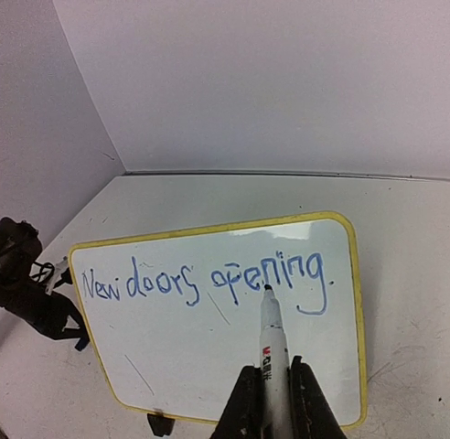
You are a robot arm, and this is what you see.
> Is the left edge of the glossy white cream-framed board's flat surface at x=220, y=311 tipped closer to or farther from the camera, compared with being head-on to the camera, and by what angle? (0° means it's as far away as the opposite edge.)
23° farther from the camera
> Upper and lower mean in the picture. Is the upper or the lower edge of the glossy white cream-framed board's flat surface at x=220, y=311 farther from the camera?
the lower edge
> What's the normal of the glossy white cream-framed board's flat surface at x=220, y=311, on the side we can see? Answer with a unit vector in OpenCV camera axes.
[-0.36, 0.14, -0.92]
